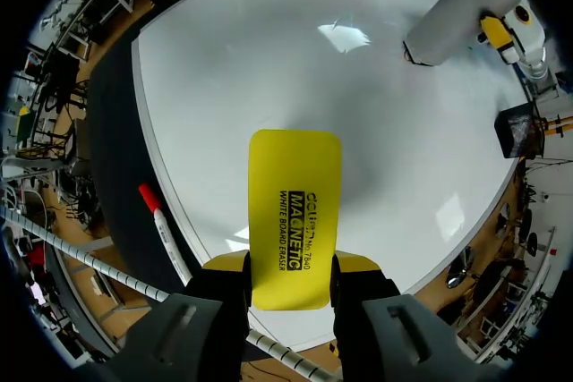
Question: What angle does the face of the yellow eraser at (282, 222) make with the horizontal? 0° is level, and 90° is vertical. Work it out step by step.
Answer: Normal (right, down, forward): (-0.01, 0.06, -1.00)
Up: (-0.05, 0.07, -1.00)
Result: 2 deg

